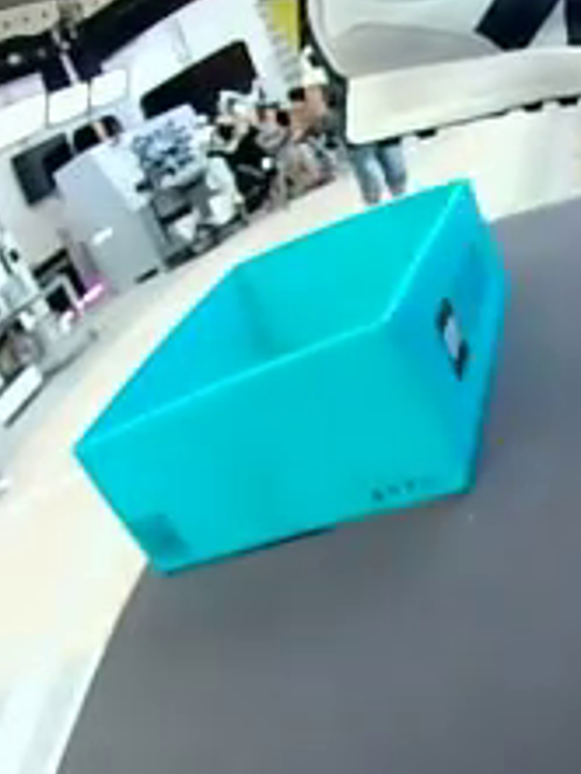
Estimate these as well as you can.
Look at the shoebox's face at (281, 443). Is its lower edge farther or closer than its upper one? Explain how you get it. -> Normal (right, down, forward): x=-0.28, y=0.52, z=-0.81
Result: farther
